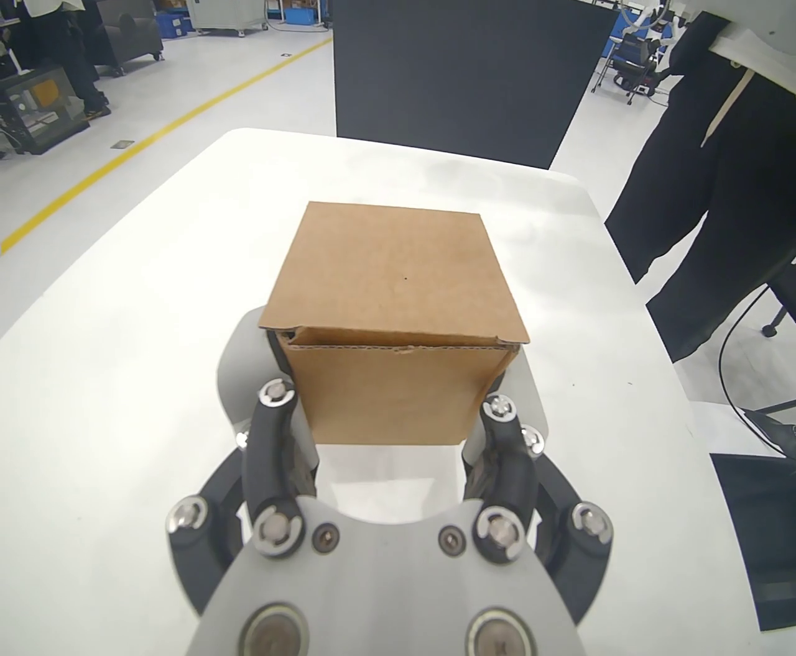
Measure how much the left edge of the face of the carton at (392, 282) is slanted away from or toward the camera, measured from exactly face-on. 5° toward
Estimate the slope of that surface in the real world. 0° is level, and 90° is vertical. 5°
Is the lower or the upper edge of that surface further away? upper
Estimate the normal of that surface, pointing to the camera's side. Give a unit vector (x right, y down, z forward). (0.07, -0.67, -0.74)
